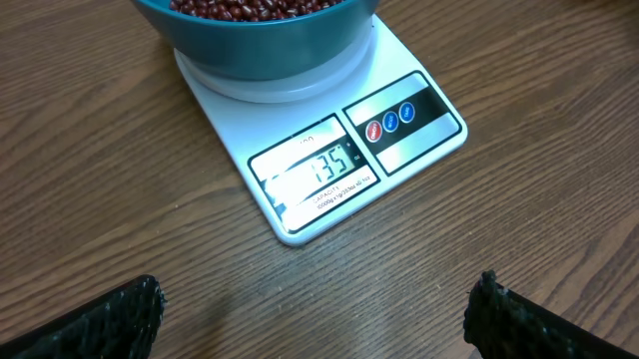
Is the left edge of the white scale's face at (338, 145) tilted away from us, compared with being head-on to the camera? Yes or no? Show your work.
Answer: Normal (right, down, forward): (0.08, -0.28, -0.96)
Result: no
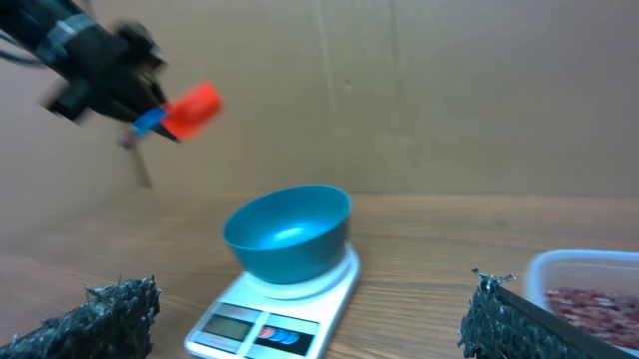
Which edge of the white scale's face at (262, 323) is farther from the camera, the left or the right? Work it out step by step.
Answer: Normal (right, down, forward): (-0.23, -0.88, -0.43)
Result: the left edge
